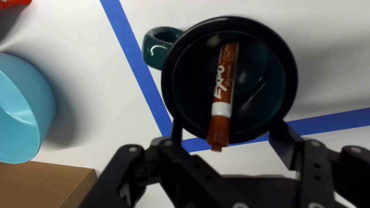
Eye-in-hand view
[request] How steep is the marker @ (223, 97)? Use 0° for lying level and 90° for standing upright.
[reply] 48°.
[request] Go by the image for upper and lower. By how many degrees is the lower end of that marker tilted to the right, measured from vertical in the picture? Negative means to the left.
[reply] -7
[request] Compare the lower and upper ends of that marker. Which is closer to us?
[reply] Lower.
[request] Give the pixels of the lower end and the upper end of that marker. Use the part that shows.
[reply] (216, 151) and (230, 41)
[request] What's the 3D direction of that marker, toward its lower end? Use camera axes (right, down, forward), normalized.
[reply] (-0.18, 0.93, -0.33)
